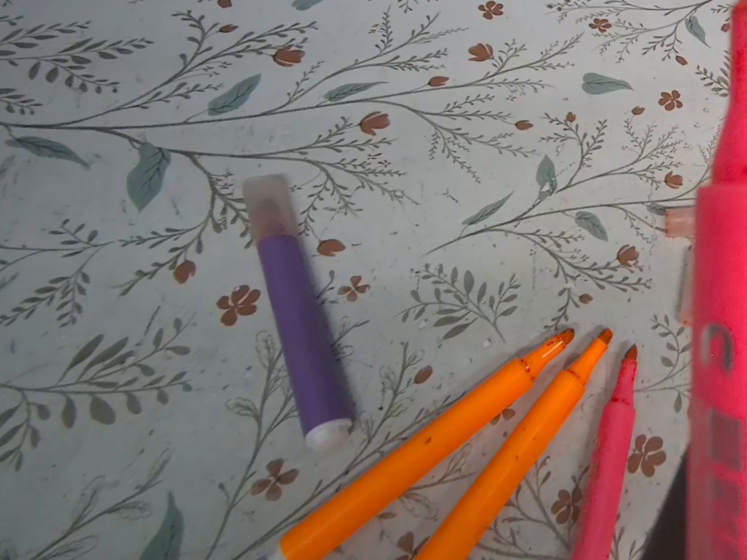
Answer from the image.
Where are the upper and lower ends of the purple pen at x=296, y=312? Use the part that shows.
x=260, y=176 and x=333, y=447
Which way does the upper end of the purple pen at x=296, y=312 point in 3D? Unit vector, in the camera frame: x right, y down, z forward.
x=-0.28, y=-0.78, z=0.56
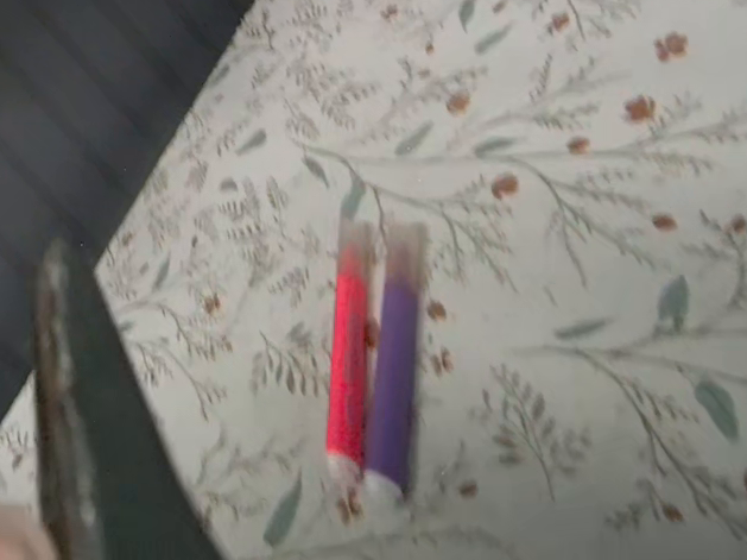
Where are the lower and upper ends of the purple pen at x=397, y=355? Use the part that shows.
x=385, y=506 and x=408, y=221
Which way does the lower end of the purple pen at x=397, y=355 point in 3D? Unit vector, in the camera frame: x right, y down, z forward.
x=-0.17, y=0.78, z=-0.60
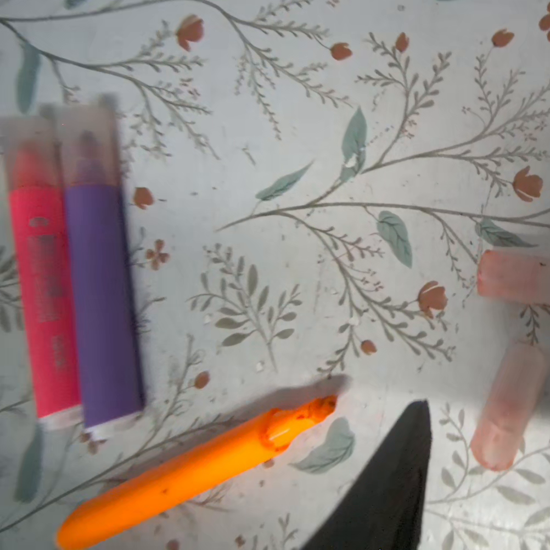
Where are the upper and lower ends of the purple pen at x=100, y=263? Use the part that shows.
x=85, y=95 and x=115, y=433
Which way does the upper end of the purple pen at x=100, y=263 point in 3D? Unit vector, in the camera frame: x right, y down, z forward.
x=-0.18, y=-0.97, z=0.15
